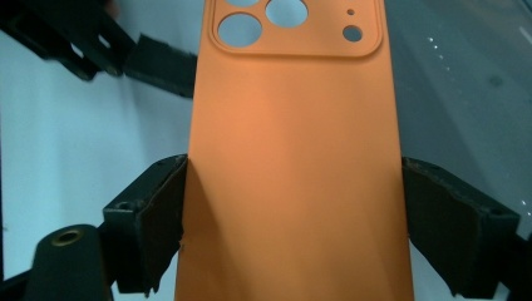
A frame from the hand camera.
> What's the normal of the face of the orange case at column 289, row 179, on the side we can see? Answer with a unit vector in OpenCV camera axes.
(-0.01, -0.21, -0.98)
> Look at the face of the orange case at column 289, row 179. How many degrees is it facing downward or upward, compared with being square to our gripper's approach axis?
30 degrees up
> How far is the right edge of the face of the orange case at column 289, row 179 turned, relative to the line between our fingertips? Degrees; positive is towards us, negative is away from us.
1
